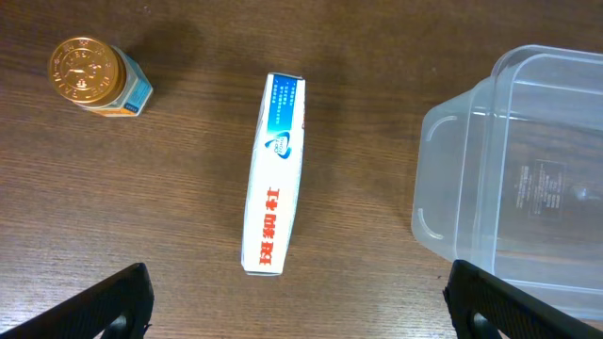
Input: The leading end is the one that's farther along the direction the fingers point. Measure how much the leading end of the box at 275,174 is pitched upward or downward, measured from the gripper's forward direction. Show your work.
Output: Ends: upper 286,74; lower 263,275
Axis, lower to upper (right, down, forward): [0.12, -0.99, -0.01]
Fingers: [0.01, -0.44, 0.90]
Result: Upward by 65°.
